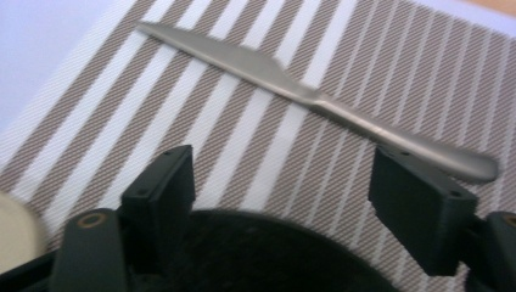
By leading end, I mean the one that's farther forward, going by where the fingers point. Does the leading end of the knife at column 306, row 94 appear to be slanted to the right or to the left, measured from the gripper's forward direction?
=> To the left.
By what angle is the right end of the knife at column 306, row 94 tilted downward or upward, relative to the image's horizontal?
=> Downward by 25°.
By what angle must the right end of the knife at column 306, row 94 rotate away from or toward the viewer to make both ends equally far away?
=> Turn it away from the viewer by 5°.
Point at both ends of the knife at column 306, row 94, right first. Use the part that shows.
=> column 490, row 183 and column 140, row 16
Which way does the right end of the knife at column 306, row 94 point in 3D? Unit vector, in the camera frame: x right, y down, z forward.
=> [0.88, 0.46, -0.13]
